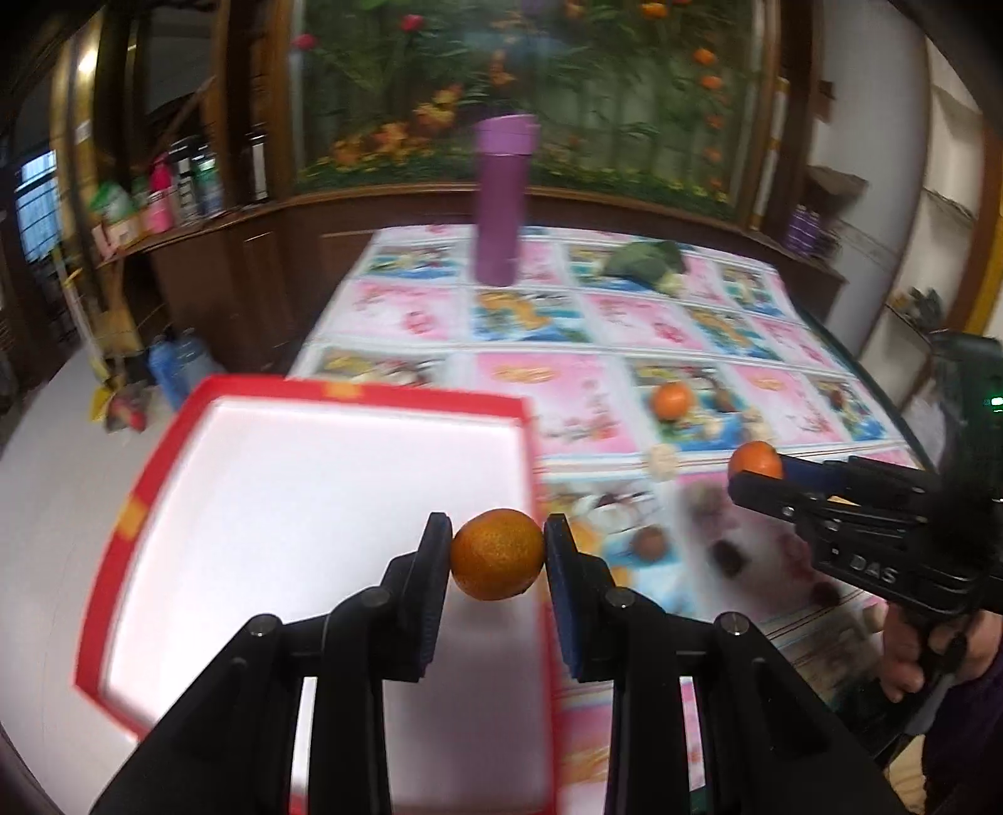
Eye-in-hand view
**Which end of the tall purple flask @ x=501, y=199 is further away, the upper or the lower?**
Lower.

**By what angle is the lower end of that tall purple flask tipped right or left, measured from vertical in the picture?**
4° left.

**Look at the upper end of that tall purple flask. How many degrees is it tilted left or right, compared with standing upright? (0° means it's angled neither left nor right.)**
4° left.

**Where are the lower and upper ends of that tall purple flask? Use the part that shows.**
x=496, y=286 and x=507, y=113

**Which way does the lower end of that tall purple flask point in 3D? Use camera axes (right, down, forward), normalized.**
(-0.06, 0.73, 0.68)

